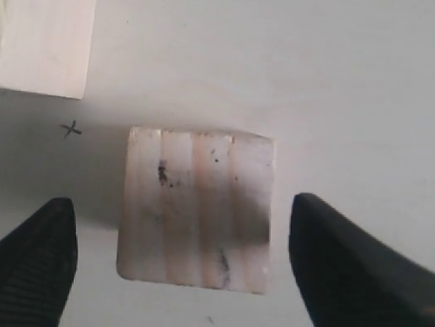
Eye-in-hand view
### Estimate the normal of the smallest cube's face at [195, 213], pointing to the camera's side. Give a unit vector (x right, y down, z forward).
x=0.03, y=0.08, z=-1.00

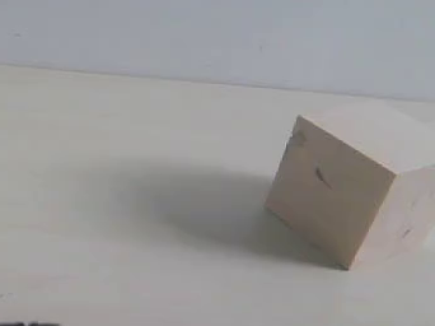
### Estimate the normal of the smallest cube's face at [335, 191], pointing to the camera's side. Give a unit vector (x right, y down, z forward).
x=-0.73, y=0.17, z=-0.66

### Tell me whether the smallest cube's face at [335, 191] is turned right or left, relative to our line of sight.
left

